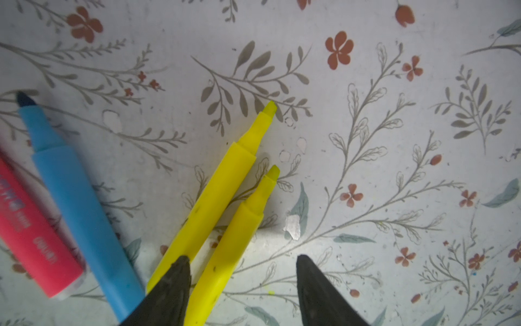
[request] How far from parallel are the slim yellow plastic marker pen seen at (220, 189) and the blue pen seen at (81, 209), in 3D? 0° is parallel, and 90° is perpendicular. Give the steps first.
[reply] Ends: upper (274, 103); lower (152, 296)
Axis, lower to upper (right, down, forward): (0.56, -0.82, -0.04)
Other ends: upper (21, 91); lower (133, 311)
Other axis, lower to upper: (-0.29, -0.93, -0.23)
Result: 53 deg
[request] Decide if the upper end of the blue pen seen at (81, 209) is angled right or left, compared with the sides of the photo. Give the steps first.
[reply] Ends: upper (21, 91); lower (133, 311)
Result: Left
